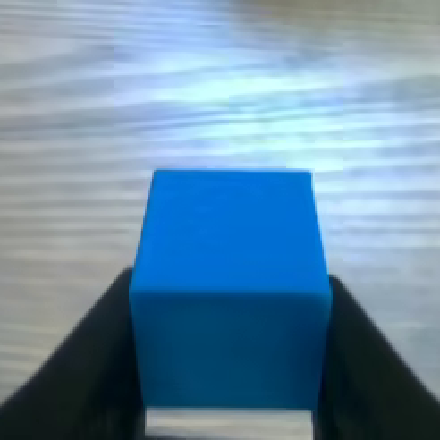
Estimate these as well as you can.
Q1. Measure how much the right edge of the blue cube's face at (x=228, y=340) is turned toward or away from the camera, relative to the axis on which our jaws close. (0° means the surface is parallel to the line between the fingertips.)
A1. 2° away from the camera.

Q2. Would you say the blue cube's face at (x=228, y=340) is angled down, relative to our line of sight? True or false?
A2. True.

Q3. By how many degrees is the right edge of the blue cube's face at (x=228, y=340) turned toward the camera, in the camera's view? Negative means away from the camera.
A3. 3

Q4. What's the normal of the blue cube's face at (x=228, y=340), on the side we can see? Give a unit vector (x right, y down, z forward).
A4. x=-0.05, y=0.58, z=-0.82

